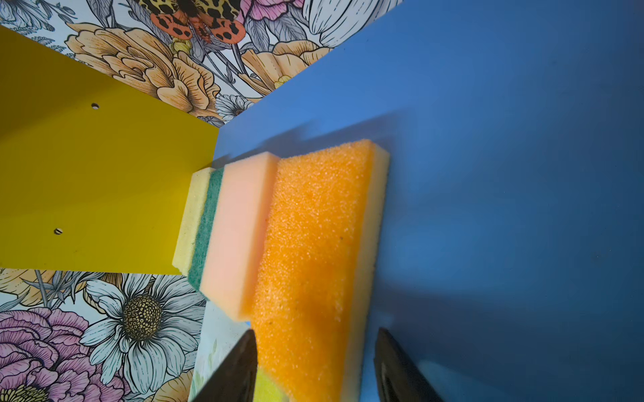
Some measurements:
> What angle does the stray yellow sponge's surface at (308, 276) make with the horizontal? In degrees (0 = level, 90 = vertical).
2°
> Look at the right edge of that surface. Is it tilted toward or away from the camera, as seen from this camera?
toward the camera
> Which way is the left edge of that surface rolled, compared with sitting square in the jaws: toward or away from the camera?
away from the camera
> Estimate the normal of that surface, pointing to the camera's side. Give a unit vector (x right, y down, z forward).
x=-0.68, y=-0.25, z=-0.69
